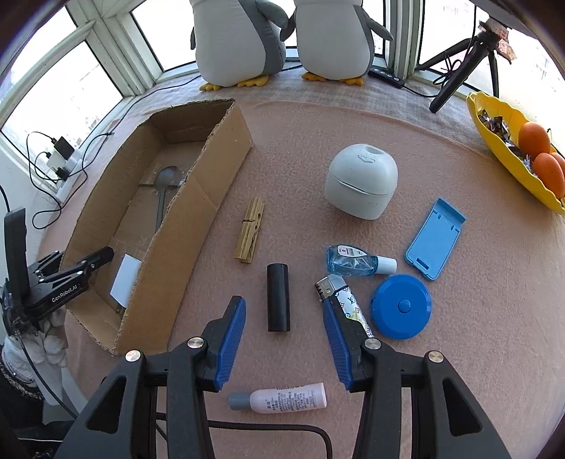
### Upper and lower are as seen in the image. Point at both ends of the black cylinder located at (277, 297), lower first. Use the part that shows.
(277, 331) and (278, 263)

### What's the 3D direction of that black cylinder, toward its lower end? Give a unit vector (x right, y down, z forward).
x=0.00, y=0.90, z=-0.43

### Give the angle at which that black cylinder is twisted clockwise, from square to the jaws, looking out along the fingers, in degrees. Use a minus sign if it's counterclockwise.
0

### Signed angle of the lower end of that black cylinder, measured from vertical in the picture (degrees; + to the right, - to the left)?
0

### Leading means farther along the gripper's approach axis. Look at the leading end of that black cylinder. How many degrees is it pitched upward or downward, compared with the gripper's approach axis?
54° upward

